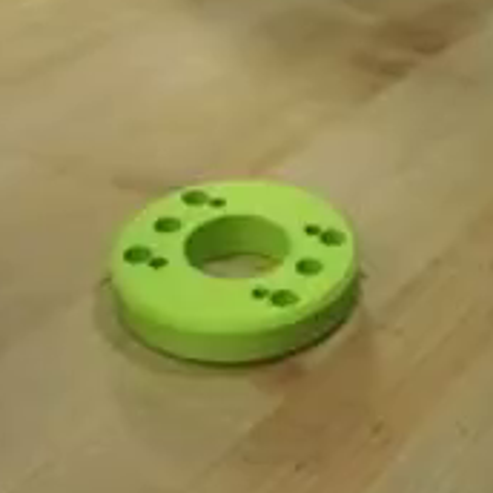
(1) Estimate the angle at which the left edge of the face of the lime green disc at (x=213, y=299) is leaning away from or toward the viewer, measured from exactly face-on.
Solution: 6° away from the viewer
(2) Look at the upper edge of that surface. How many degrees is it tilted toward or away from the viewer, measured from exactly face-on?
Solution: 48° away from the viewer
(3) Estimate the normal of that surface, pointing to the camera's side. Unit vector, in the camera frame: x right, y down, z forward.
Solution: x=-0.05, y=-0.77, z=-0.63
